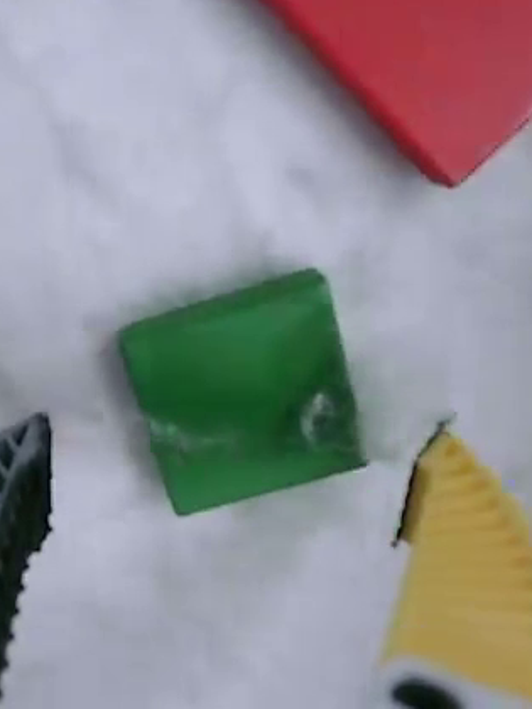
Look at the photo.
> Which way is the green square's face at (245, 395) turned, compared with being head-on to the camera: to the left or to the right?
Right.
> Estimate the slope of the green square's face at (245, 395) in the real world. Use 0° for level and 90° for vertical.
2°.
